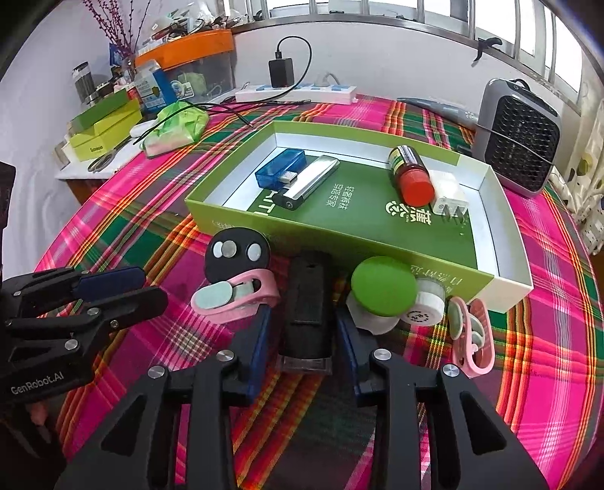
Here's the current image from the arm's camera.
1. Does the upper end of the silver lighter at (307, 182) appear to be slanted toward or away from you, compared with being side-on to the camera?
away
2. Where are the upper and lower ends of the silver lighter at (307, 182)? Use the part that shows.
(334, 155) and (280, 210)
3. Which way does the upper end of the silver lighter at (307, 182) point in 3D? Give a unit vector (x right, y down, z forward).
x=0.53, y=-0.68, z=0.50
